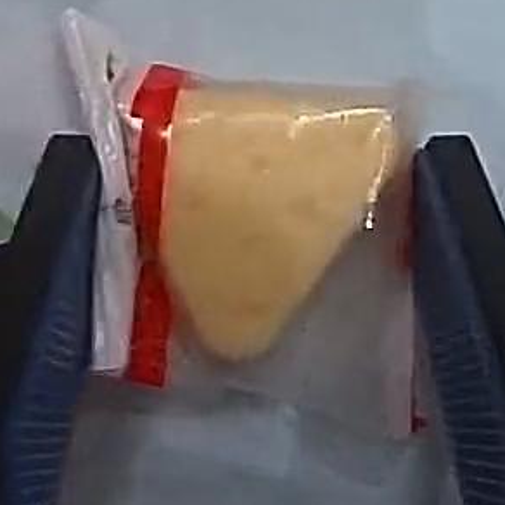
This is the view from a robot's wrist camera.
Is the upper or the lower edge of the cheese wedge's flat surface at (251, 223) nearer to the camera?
Upper
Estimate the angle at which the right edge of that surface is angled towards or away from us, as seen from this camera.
Towards by 1°
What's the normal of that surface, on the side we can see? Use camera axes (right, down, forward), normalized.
[-0.01, 0.17, -0.99]
